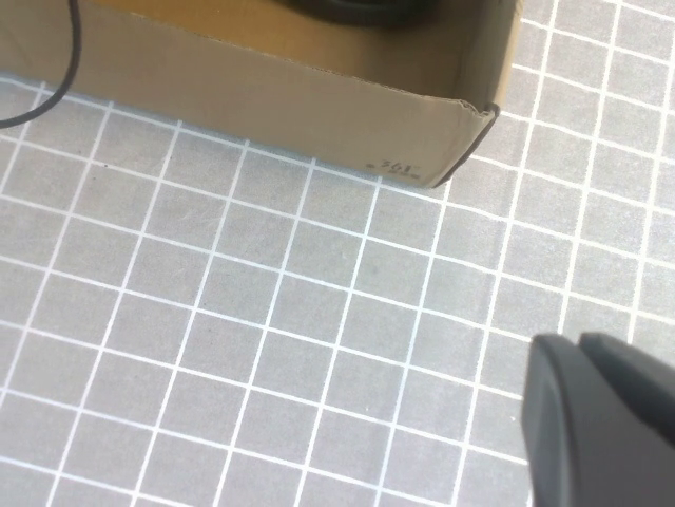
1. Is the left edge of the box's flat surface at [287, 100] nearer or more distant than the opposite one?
More distant
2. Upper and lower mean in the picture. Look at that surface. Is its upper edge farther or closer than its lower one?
Closer
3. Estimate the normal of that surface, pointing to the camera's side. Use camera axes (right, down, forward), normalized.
[-0.23, 0.95, -0.21]
